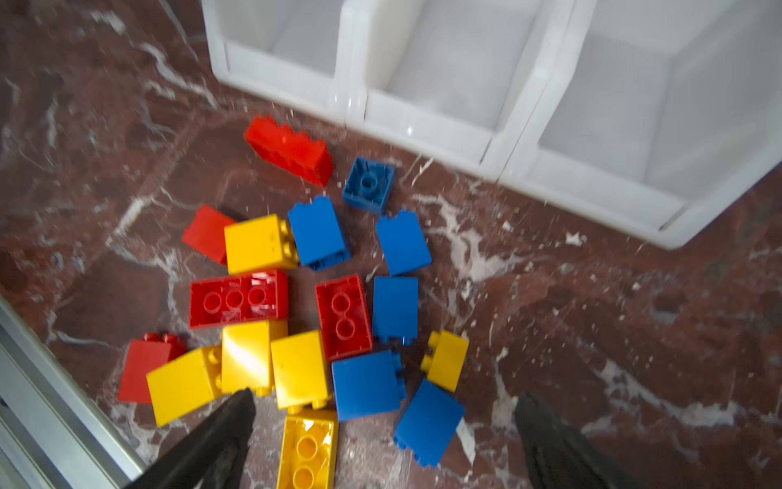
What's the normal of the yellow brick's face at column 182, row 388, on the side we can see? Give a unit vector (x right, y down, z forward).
(-0.01, -0.23, -0.97)
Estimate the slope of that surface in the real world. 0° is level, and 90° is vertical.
1°
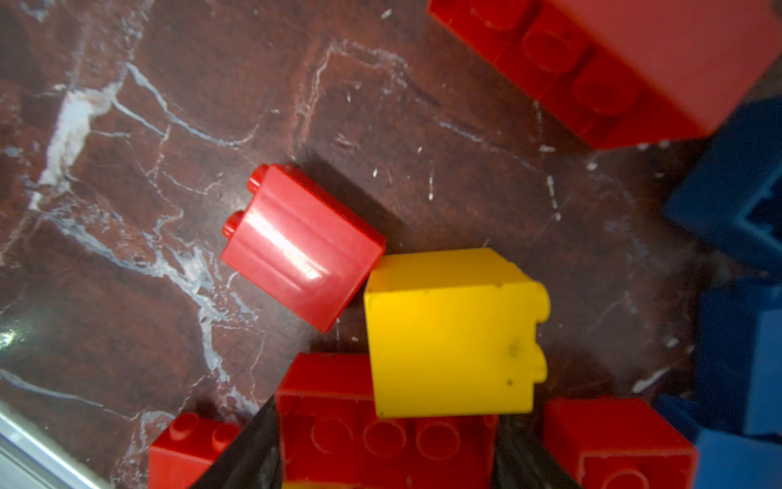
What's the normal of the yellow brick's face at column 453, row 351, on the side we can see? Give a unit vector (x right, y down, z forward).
(-0.04, 0.21, -0.98)
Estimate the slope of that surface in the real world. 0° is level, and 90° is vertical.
1°
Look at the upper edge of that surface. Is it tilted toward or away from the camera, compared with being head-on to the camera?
toward
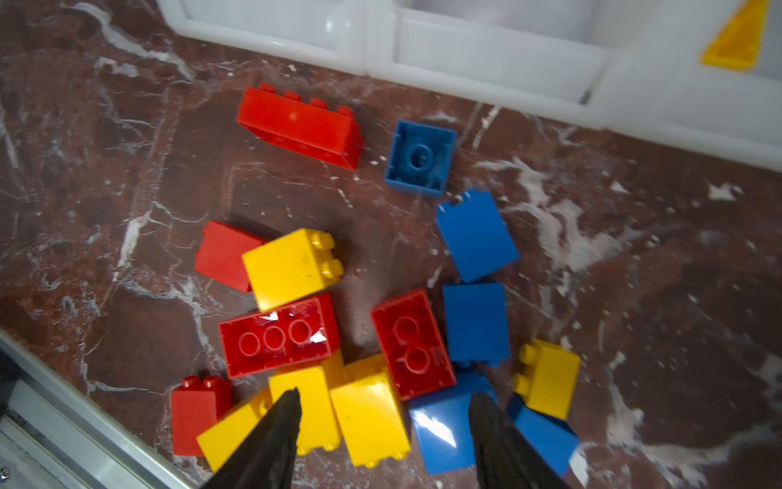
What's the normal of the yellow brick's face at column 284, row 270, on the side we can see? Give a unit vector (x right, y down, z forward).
(-0.11, 0.00, -0.99)
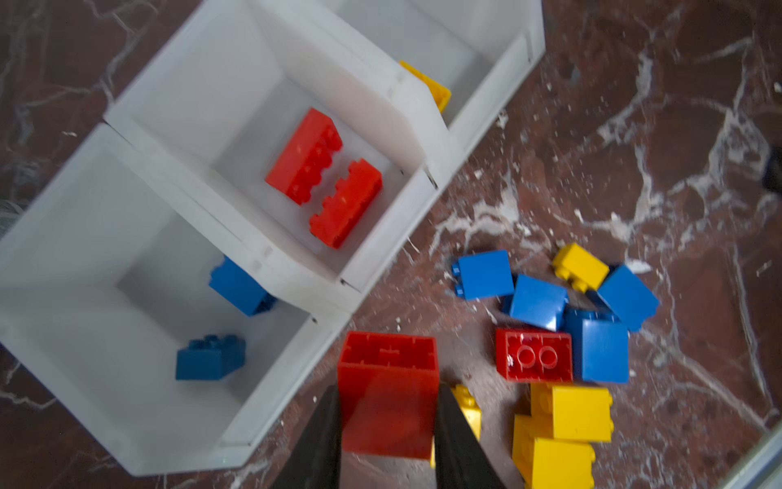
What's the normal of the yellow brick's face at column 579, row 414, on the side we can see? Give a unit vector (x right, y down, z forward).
(-0.01, -0.10, -0.99)
